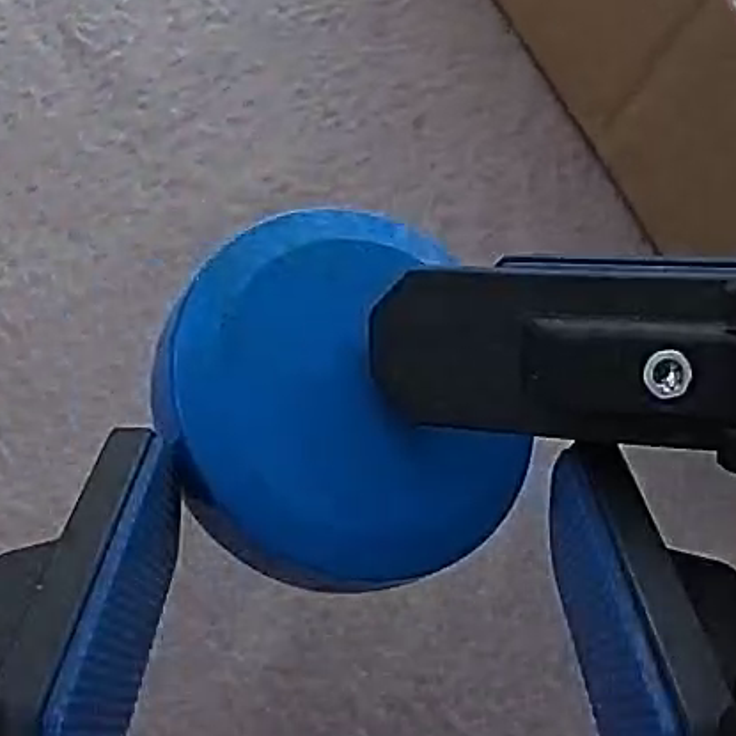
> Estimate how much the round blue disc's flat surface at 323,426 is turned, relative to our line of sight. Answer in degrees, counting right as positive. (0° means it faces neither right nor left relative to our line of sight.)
7
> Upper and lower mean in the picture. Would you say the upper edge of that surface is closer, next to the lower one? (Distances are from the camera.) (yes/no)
no
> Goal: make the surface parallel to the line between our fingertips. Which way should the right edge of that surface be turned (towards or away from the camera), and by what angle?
turn it towards the camera by 8°
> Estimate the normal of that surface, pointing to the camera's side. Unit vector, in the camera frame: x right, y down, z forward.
[0.15, -0.27, -0.95]
